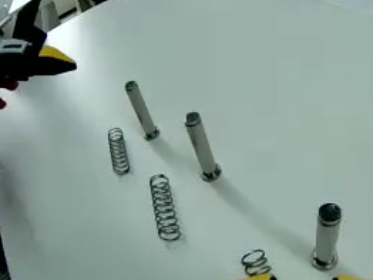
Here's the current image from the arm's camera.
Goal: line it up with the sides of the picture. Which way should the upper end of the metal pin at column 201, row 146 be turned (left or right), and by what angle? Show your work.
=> Ends: upper column 190, row 112; lower column 214, row 179
Result: Turn it 20° right
